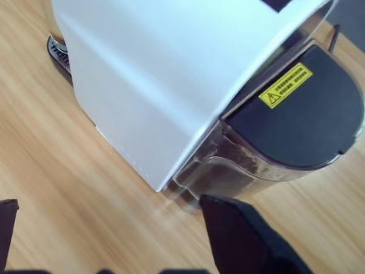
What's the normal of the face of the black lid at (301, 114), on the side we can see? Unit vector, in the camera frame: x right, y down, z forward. x=0.27, y=-0.47, z=-0.84
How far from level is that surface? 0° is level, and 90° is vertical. 1°.
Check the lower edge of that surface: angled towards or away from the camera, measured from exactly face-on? Towards.
